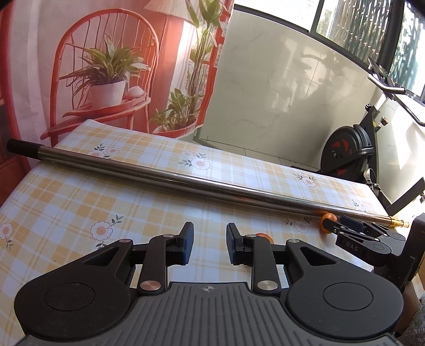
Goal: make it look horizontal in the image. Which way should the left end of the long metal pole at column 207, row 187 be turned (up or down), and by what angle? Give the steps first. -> Ends: left column 7, row 144; right column 408, row 224
Result: turn it 11 degrees down
